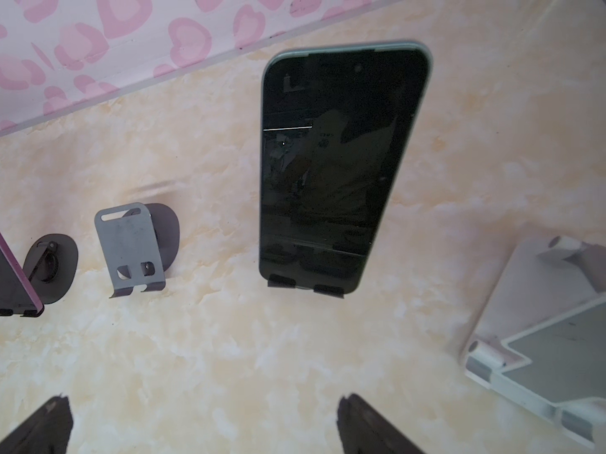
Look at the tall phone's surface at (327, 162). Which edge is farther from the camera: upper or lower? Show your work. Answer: Normal (right, down, forward): (-0.07, 0.60, -0.80)
Result: Lower
